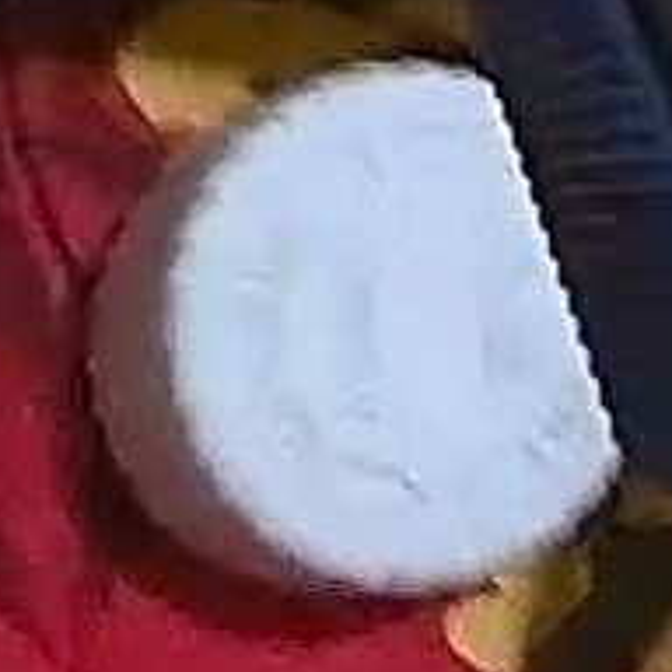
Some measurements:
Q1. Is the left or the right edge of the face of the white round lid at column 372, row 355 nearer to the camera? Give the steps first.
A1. Normal (right, down, forward): x=0.42, y=-0.07, z=-0.90
Result: left

